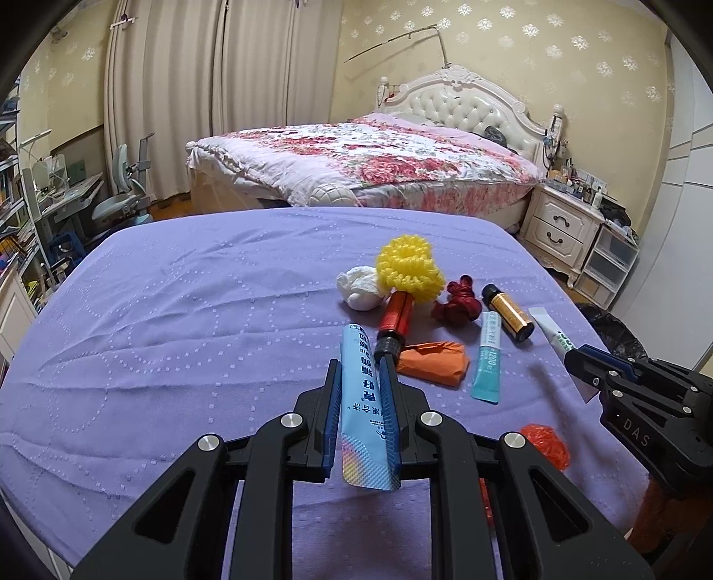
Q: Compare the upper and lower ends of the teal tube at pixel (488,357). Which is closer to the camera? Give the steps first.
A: Ends: lower (483,403); upper (490,311)
Axis, upper to lower (right, down, forward): x=-0.35, y=0.65, z=-0.67
Result: Lower
